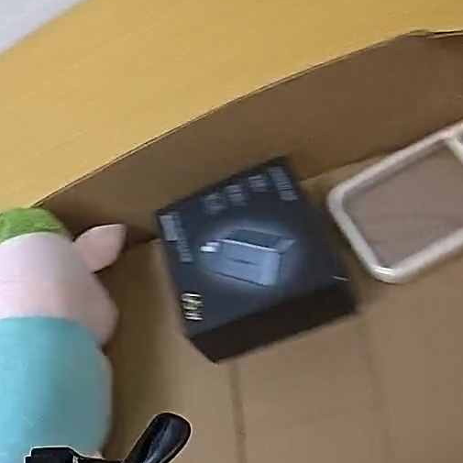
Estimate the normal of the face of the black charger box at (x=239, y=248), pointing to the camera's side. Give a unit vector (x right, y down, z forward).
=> [-0.34, -0.51, -0.79]
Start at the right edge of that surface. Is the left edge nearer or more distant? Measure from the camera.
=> More distant
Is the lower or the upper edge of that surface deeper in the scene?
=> Upper
